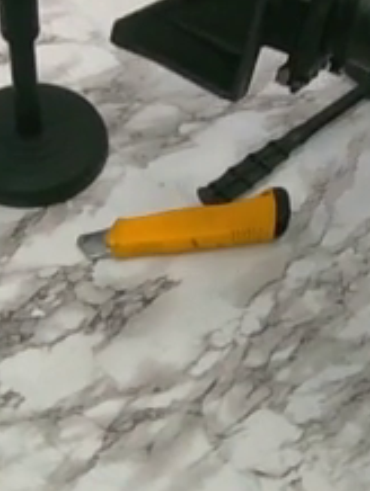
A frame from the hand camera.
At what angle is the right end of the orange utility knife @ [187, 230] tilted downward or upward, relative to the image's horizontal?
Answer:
8° up.
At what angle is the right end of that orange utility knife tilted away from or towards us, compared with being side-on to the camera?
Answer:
3° away.
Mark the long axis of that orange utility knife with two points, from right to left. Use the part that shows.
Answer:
[292, 215] and [79, 245]
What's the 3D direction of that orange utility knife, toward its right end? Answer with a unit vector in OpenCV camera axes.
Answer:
x=0.99, y=-0.14, z=0.05
